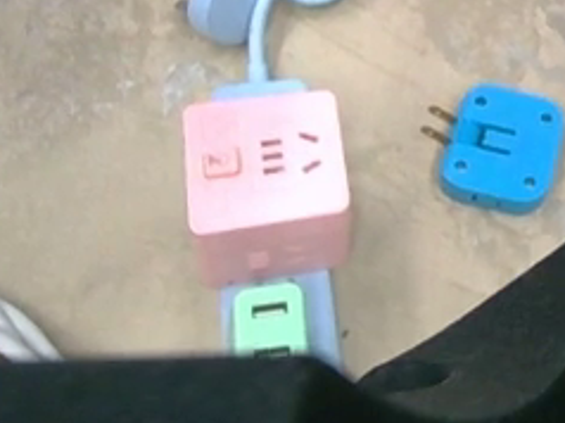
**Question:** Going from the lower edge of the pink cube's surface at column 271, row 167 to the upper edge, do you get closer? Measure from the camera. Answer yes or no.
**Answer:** No.

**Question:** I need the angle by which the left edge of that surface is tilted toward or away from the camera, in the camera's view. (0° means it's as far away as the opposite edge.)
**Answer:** 4° away.

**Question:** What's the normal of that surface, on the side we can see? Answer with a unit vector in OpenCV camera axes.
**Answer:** [-0.05, -0.42, -0.91]

